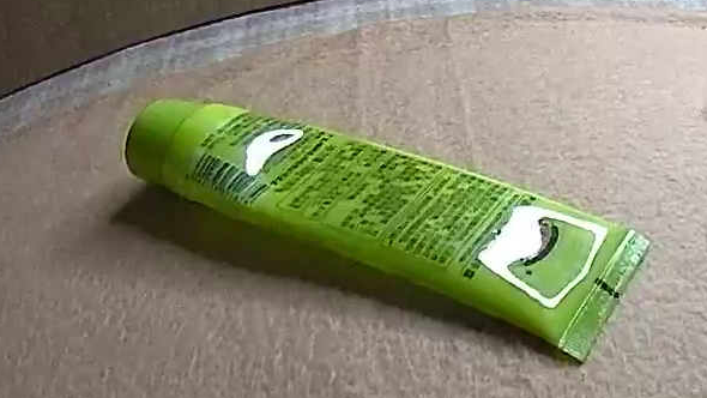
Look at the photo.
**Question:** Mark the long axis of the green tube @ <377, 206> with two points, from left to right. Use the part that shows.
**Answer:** <128, 130> and <621, 310>

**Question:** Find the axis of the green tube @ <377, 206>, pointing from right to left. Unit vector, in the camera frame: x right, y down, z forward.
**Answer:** [-0.83, -0.33, 0.45]

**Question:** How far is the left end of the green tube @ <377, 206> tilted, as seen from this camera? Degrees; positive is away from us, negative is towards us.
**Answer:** 29

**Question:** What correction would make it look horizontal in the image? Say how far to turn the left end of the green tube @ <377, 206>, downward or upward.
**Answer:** Turn it down by 20°

